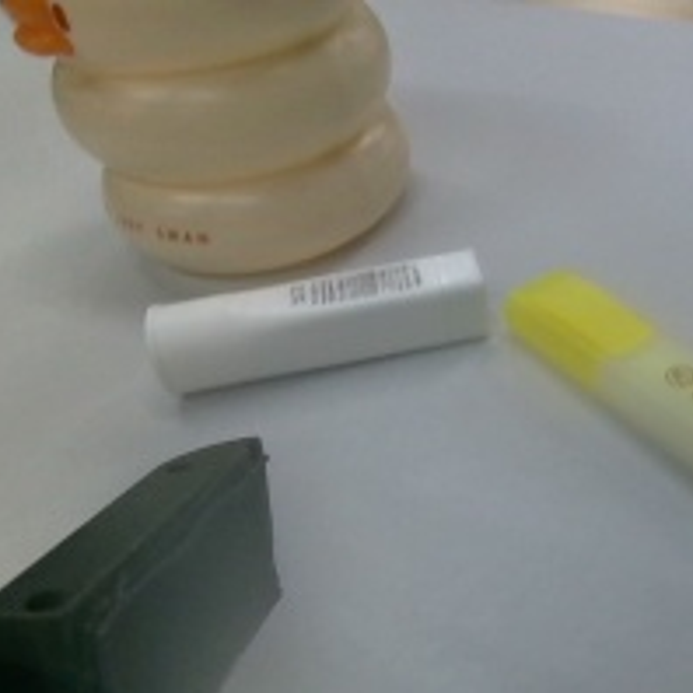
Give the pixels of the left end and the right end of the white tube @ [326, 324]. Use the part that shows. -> [150, 359] and [486, 293]
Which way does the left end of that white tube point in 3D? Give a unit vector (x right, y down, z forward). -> [-0.98, 0.21, 0.06]
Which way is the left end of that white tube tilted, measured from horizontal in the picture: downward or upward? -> downward
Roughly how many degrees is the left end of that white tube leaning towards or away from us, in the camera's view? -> away from us by 4°
